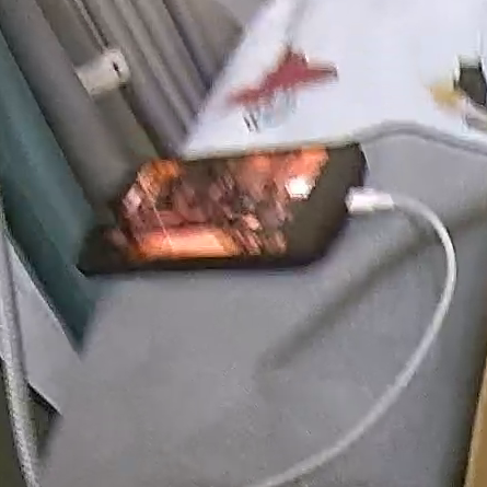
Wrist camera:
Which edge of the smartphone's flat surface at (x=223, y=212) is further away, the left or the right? Left.
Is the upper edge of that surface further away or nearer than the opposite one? Further away.
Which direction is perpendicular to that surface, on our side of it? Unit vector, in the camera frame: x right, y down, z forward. [-0.39, -0.68, -0.62]
